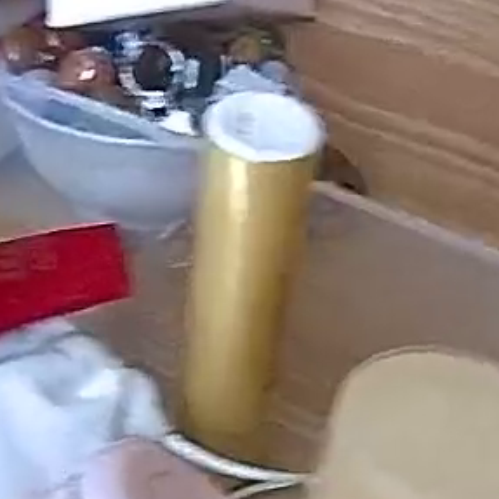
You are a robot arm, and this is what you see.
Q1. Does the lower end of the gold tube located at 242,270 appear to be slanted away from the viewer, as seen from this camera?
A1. yes

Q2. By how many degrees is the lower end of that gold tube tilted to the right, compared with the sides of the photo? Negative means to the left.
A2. -8

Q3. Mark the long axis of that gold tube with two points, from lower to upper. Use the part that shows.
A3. 218,451 and 267,89

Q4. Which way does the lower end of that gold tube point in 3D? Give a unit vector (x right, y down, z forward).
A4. x=-0.12, y=0.89, z=0.43

